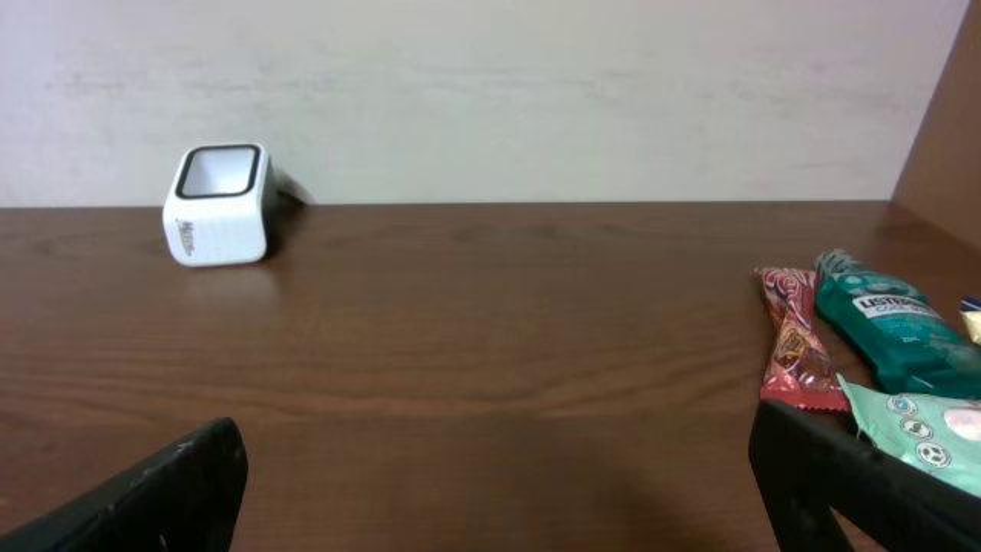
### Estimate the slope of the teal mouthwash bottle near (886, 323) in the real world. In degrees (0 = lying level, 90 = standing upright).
2°

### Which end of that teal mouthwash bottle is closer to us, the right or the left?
The right end

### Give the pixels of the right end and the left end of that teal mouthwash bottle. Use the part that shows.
(968, 401) and (818, 256)

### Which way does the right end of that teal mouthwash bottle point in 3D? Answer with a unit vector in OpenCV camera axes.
x=-0.02, y=0.55, z=-0.84

